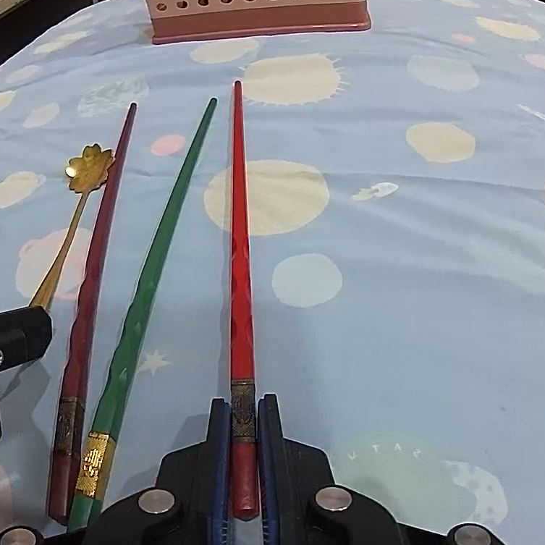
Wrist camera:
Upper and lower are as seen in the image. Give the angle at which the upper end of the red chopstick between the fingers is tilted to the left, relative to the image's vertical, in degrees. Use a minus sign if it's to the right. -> 1
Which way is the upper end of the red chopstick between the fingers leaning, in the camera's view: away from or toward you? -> Away
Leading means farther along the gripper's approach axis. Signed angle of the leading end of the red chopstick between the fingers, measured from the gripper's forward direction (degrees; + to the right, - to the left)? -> -2
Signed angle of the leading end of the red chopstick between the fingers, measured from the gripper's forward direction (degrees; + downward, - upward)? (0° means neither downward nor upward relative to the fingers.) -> -36
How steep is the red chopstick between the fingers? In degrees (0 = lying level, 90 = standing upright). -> 2 degrees
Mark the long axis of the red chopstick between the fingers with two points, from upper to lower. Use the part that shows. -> 236,81 and 246,520
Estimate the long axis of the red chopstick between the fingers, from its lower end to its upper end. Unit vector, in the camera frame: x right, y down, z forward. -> [-0.06, -0.73, 0.68]
